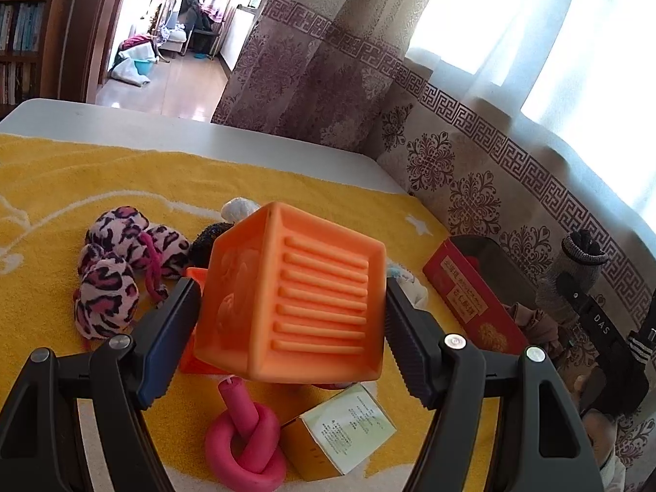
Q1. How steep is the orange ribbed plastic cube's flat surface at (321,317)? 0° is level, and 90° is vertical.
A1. 35°

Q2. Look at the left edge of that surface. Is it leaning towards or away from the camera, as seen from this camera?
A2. Towards

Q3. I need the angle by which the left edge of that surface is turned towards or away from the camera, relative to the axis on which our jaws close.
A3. 27° towards

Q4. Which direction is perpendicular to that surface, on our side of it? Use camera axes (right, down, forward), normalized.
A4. x=0.58, y=-0.19, z=-0.79

